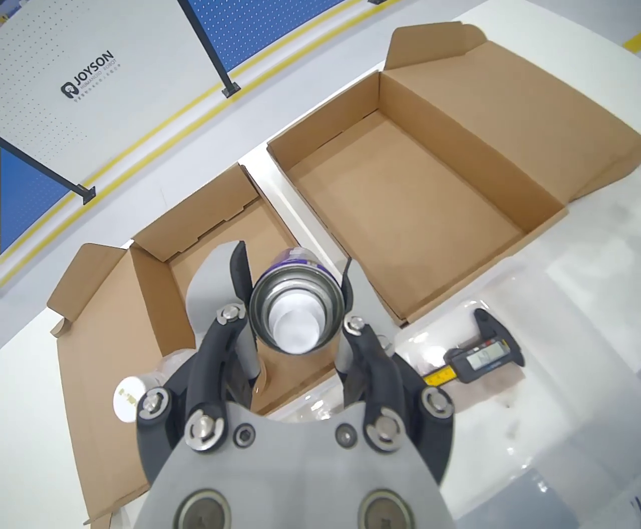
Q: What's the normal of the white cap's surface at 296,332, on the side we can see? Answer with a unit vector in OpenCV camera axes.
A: [-0.03, -0.15, -0.99]
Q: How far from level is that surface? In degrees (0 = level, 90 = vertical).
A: 14 degrees
